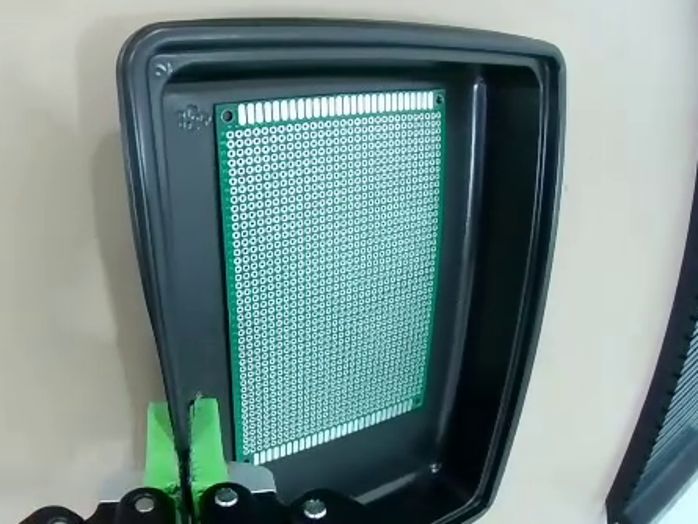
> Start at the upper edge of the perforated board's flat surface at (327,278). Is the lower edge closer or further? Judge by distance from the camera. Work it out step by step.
Normal (right, down, forward): (0.53, 0.31, -0.79)
Result: Further
